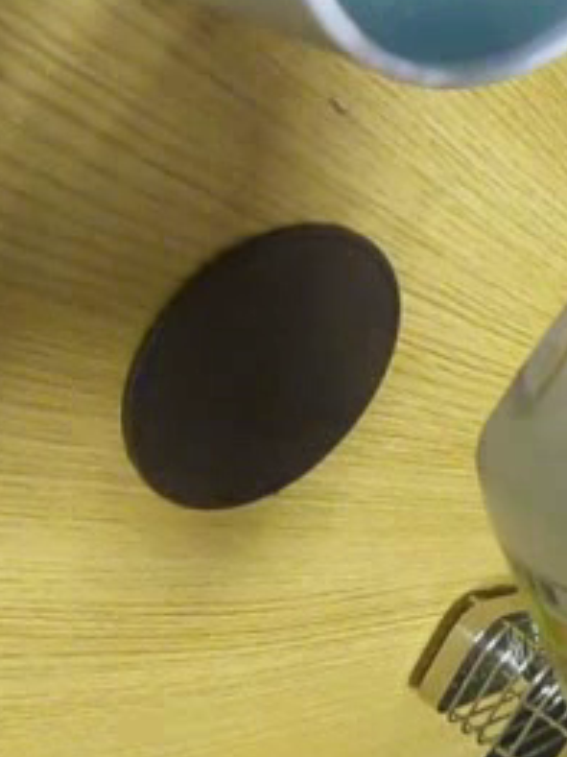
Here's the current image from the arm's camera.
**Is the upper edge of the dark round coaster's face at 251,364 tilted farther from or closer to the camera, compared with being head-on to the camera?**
closer

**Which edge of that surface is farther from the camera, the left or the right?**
right

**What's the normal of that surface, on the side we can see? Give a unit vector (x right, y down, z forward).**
x=0.56, y=0.49, z=-0.67

